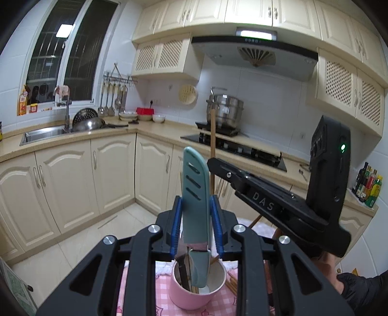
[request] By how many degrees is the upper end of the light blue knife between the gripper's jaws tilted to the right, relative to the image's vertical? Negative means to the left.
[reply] -3
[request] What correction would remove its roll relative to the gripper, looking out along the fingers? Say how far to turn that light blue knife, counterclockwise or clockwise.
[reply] Turn it clockwise by 4°.
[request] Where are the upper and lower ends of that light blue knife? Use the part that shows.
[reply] (x=193, y=146) and (x=201, y=287)
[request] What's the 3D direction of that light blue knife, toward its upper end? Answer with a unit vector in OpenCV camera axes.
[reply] (-0.05, -1.00, 0.01)
